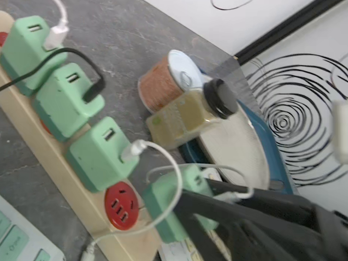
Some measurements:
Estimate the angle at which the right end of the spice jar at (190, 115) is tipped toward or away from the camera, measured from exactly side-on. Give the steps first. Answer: Ends: right (231, 90); left (151, 138)
Axis, left to right (right, down, forward): x=0.75, y=-0.43, z=-0.50
Result: 26° toward
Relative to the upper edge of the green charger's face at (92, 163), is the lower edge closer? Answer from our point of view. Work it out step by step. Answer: Normal (right, down, forward): x=-0.38, y=0.47, z=-0.80
Result: no
